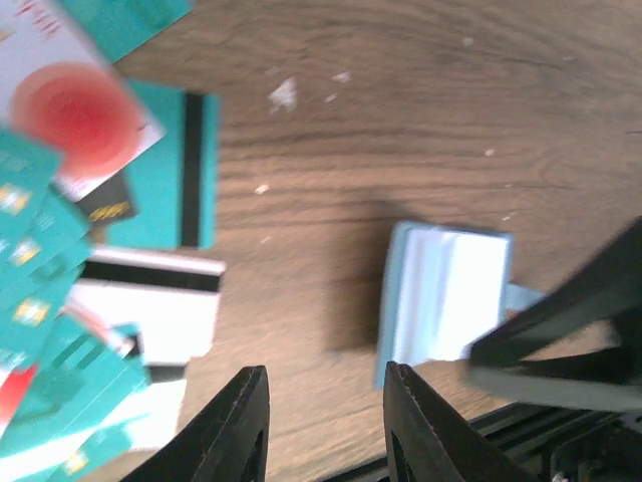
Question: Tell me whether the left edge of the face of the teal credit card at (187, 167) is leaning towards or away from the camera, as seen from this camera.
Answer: towards

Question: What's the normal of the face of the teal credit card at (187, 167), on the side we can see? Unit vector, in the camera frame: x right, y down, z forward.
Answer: x=0.49, y=0.06, z=-0.87

